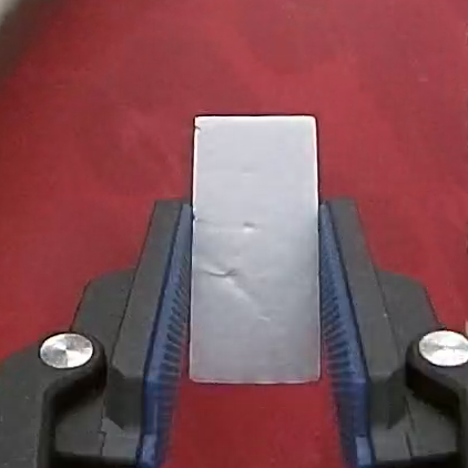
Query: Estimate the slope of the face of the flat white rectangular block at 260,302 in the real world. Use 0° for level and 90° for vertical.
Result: 15 degrees
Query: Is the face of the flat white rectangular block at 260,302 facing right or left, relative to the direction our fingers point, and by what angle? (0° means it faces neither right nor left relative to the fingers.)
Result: 0 degrees
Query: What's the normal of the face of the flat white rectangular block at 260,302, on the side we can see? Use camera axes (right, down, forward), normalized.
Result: x=-0.01, y=-0.02, z=-1.00
